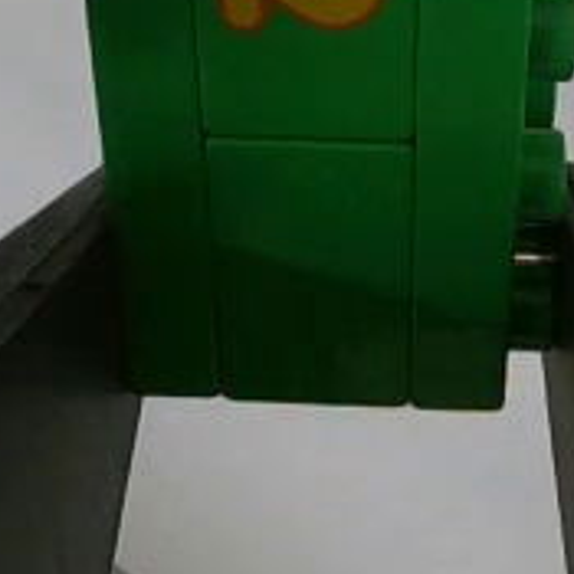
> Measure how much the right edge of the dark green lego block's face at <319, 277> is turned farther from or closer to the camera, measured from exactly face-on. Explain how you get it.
Normal (right, down, forward): [-0.12, 0.64, -0.76]
Result: 7 deg closer to the camera
